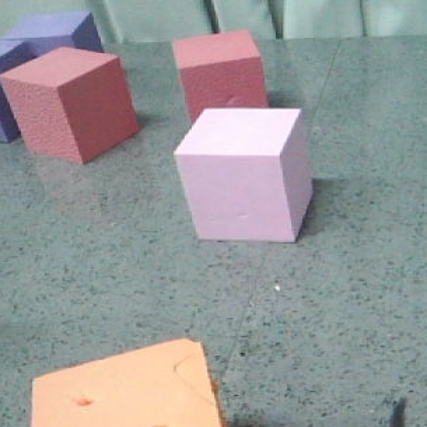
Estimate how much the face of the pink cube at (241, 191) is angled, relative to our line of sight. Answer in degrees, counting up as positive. -34
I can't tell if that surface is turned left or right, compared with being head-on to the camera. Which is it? Left
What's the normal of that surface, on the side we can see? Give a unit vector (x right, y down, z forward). x=-0.30, y=0.56, z=-0.77
